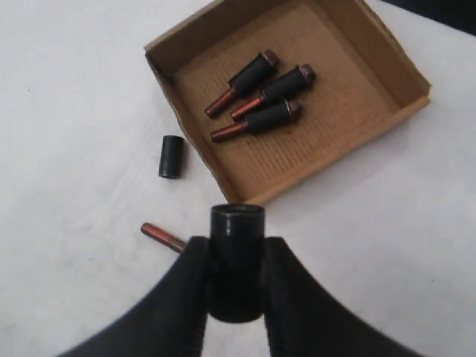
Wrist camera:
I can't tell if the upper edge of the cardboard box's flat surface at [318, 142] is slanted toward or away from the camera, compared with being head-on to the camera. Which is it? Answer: away
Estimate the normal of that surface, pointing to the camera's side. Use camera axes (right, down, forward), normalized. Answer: [-0.14, -0.15, -0.98]
